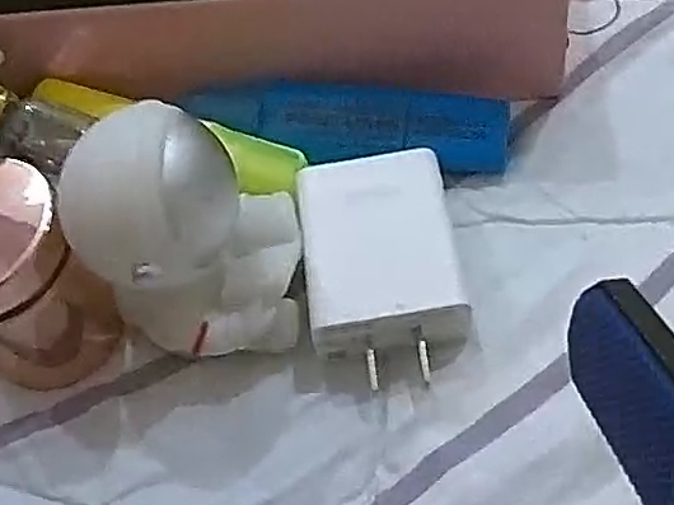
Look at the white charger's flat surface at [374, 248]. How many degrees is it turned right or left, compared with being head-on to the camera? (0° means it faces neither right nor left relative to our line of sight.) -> 4° left
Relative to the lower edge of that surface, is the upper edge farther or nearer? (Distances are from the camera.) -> farther
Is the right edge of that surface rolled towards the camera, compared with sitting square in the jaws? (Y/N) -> Y
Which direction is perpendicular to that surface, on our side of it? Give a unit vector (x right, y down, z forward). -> x=-0.09, y=-0.52, z=-0.85
